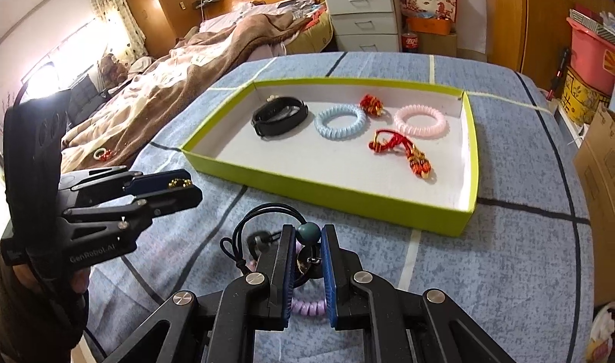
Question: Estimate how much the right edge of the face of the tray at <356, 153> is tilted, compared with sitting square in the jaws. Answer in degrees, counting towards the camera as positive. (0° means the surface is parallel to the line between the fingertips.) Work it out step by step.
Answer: Normal (right, down, forward): x=-0.24, y=-0.63, z=-0.74
Line between the fingertips: x=1.00, y=0.00, z=0.01
Result: 15

